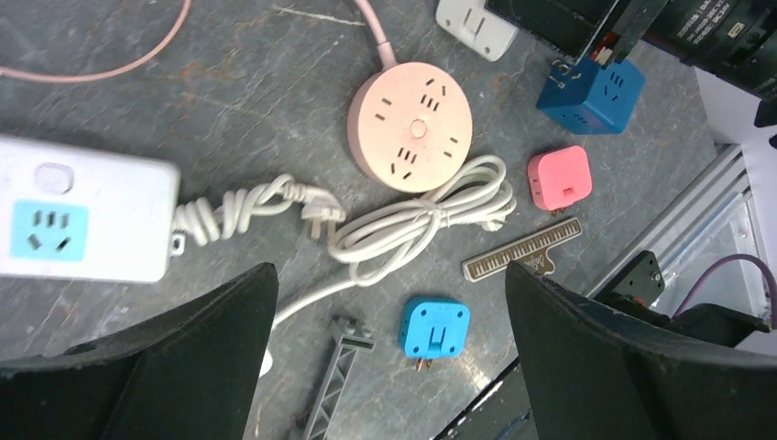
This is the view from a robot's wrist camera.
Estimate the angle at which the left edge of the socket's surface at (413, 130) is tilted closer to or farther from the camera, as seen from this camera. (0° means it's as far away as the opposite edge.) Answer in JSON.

{"direction": "closer", "degrees": 26}

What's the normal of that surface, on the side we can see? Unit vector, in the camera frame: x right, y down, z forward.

(0.37, 0.17, -0.91)

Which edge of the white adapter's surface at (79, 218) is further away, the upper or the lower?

Lower

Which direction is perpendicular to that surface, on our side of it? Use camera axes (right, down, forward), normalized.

(0.38, 0.16, -0.91)

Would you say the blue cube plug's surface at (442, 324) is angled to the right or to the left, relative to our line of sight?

Right

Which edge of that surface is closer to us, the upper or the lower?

Upper

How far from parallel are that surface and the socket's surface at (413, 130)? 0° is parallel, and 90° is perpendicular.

1°

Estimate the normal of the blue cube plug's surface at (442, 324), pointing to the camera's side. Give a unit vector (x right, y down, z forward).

(0.36, 0.17, -0.92)

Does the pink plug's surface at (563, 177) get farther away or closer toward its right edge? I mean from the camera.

Farther away

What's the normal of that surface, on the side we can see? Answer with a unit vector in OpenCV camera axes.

(0.34, 0.09, -0.93)

